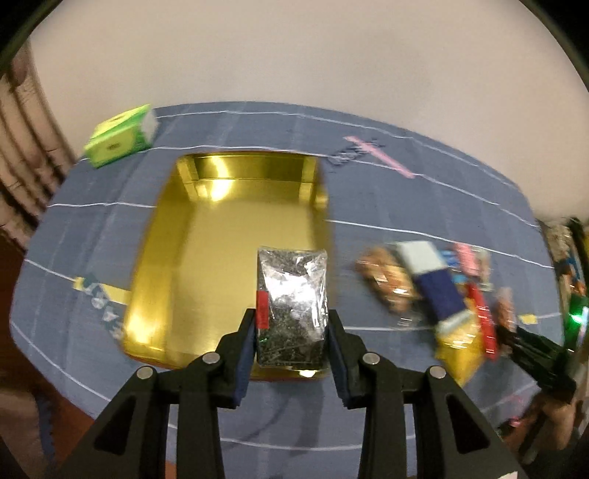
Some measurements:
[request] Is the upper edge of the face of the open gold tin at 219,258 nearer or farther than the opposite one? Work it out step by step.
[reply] Normal (right, down, forward): [0.09, -0.50, -0.86]
Result: farther
